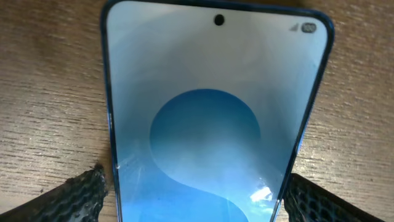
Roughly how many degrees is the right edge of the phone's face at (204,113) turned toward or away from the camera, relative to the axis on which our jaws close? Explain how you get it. Normal (right, down, forward): (-0.01, 0.36, -0.93)
Line between the fingertips: (1.00, 0.01, 0.00)
Result: 0 deg
